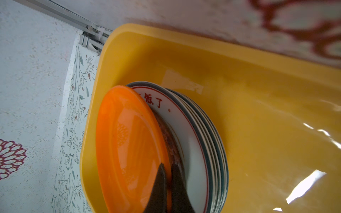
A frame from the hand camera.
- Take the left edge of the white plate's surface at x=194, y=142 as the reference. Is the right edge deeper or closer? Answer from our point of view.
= closer
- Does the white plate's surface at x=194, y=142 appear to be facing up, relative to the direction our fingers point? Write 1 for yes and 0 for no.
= 1
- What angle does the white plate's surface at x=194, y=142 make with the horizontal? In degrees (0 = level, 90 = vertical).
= 3 degrees
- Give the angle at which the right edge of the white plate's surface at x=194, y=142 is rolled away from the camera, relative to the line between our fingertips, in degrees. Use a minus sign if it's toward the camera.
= -31
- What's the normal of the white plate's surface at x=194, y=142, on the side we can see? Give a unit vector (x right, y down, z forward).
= x=-0.49, y=0.04, z=-0.87
